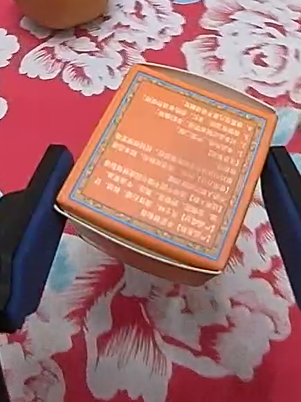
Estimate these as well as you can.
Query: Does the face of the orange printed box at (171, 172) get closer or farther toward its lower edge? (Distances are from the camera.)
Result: closer
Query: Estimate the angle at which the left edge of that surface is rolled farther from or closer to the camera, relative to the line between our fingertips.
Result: 3 degrees closer
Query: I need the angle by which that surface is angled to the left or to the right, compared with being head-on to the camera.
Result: 4 degrees right
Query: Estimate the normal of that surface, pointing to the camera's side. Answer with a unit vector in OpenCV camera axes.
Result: x=0.03, y=-0.29, z=-0.96
